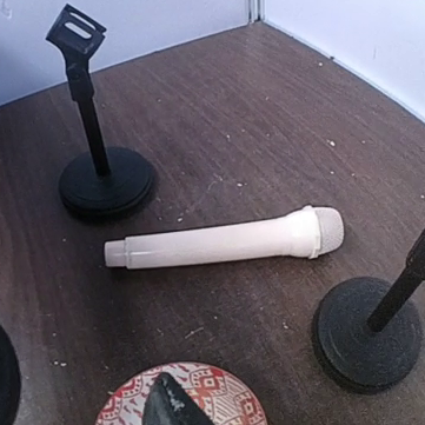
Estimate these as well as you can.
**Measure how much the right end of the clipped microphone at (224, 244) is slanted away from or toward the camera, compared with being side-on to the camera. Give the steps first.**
Ends: right (343, 228); left (105, 255)
Axis, left to right (right, down, forward): [0.99, -0.10, 0.03]
Result: Away by 4 deg

